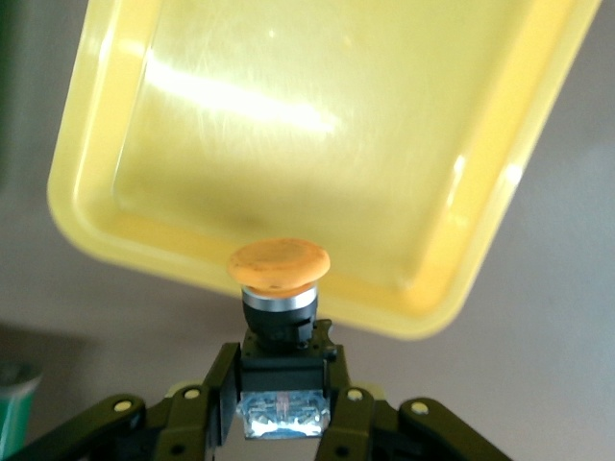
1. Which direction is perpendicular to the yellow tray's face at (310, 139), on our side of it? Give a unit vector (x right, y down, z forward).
(0.16, 0.23, -0.96)
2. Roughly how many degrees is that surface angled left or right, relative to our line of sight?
10° right
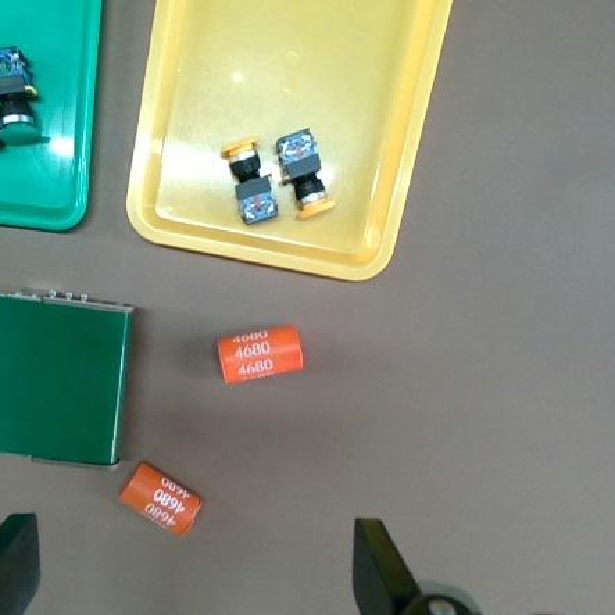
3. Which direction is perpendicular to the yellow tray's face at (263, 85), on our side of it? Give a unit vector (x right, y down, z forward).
(0.15, 0.13, -0.98)
